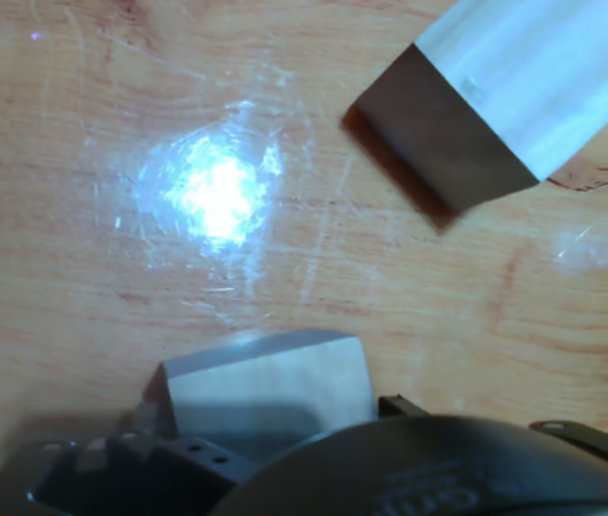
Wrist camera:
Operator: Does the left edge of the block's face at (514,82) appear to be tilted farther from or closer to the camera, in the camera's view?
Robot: Closer to the camera
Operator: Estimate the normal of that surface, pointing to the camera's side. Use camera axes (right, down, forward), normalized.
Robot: [0.24, -0.06, -0.97]
